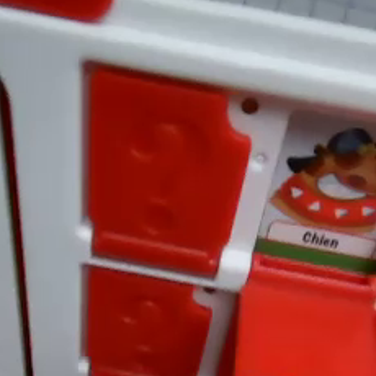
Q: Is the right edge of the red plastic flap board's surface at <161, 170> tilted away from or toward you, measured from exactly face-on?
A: toward
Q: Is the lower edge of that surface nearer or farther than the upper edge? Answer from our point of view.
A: farther
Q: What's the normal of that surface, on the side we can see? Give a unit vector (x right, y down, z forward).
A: x=-0.13, y=0.49, z=-0.86
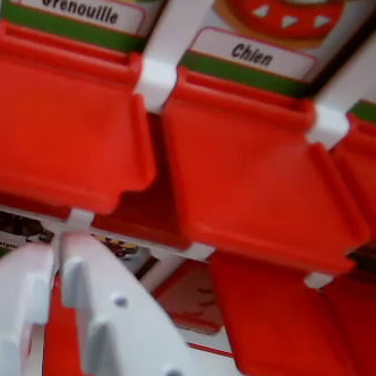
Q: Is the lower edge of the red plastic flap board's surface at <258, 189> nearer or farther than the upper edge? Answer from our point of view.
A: nearer
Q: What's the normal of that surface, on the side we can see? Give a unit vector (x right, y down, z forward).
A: x=0.46, y=-0.68, z=-0.57
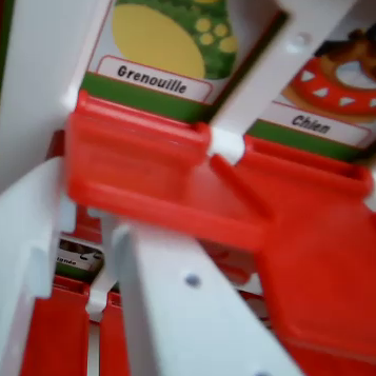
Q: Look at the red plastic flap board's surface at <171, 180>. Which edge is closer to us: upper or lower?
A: lower
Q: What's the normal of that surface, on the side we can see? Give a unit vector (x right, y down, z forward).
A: x=0.38, y=-0.81, z=-0.44
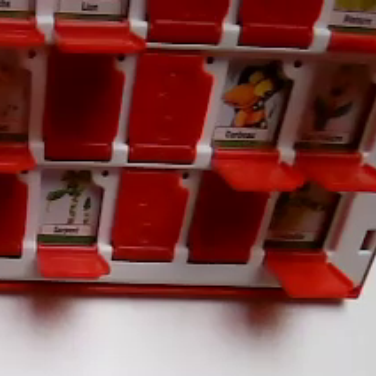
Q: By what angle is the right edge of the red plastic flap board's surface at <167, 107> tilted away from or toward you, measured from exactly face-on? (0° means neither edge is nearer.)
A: 16° away
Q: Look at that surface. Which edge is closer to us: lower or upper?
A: upper
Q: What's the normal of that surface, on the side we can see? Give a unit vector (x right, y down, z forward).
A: x=0.30, y=0.29, z=-0.91
